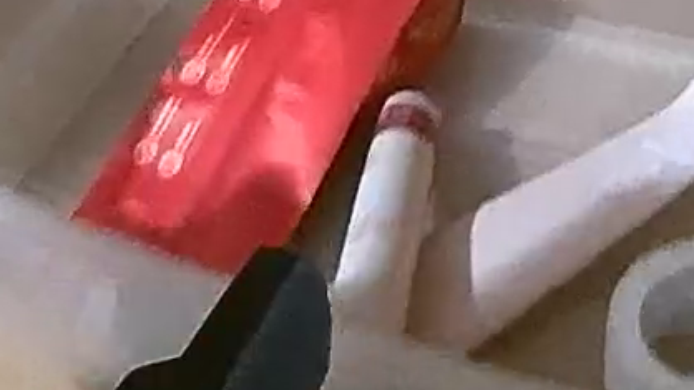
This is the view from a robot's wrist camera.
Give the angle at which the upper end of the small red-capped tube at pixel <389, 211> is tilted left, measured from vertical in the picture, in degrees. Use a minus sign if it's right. -12
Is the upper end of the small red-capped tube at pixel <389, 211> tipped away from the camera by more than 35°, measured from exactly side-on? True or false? True
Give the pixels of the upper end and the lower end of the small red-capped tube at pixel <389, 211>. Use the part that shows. <416, 92> and <364, 330>
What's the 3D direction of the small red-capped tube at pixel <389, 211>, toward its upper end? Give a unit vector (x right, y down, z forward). x=0.20, y=-0.70, z=0.68
